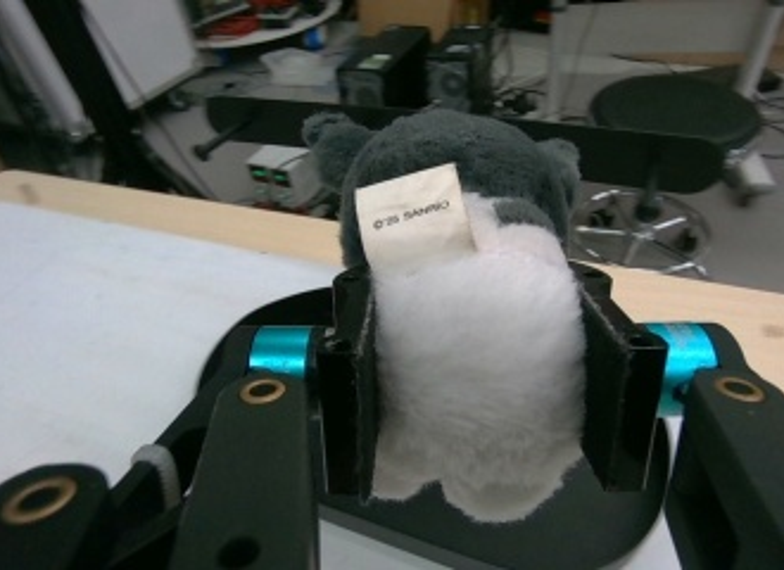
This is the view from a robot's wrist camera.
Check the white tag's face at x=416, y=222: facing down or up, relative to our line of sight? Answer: up
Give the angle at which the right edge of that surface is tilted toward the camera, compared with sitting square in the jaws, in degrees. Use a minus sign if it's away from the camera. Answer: 16
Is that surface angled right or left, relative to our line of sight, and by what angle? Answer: 16° left
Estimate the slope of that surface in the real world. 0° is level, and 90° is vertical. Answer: 36°
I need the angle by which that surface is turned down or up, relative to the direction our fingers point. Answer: 30° up
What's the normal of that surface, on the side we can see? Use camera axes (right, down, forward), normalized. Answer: [-0.31, -0.21, -0.93]
